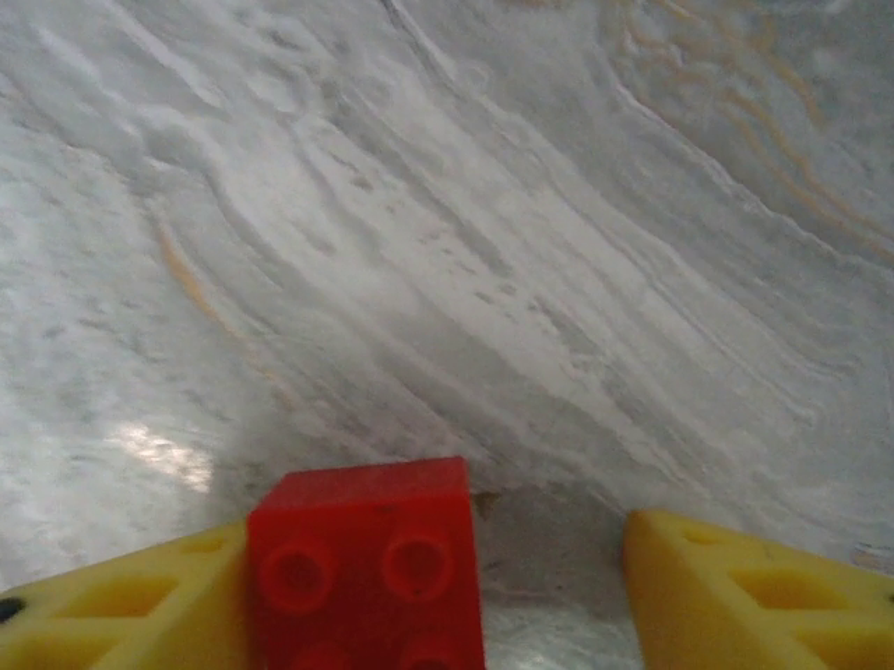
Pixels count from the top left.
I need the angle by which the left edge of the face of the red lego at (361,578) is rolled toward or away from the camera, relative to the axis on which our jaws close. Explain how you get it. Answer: Normal (right, down, forward): x=-0.02, y=0.00, z=-1.00
Line between the fingertips: x=1.00, y=-0.02, z=-0.01
Result: away from the camera by 1°
